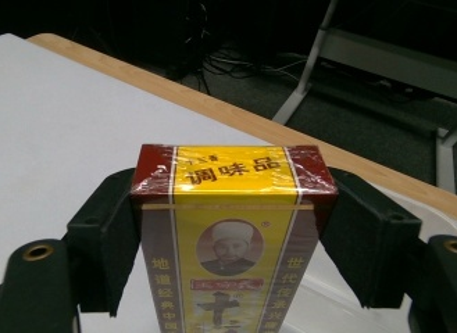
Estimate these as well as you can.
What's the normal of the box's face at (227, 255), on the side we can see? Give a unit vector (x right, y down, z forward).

x=0.09, y=0.62, z=-0.78

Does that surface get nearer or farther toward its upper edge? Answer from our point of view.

nearer

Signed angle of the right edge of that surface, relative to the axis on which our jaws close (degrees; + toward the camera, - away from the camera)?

-1

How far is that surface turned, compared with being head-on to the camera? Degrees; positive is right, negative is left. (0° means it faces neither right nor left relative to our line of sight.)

7

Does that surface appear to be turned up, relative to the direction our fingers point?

no

